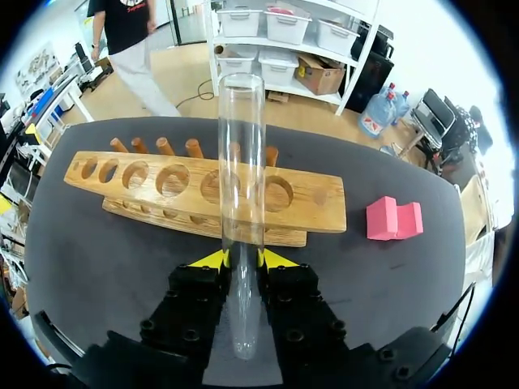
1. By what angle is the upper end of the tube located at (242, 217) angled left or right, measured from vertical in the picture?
1° left
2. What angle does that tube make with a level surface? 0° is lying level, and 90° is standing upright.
26°
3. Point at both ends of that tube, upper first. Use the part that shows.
(242, 73) and (246, 359)
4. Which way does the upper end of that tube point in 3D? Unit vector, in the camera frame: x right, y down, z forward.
[0.00, -1.00, -0.07]
